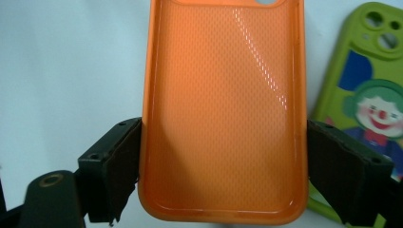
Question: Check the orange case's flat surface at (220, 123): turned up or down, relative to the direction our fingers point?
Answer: up

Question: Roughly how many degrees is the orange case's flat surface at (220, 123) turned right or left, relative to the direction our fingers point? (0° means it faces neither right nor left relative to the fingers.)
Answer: left by 3 deg

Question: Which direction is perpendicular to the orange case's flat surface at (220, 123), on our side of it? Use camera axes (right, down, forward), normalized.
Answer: (-0.03, -0.13, -0.99)

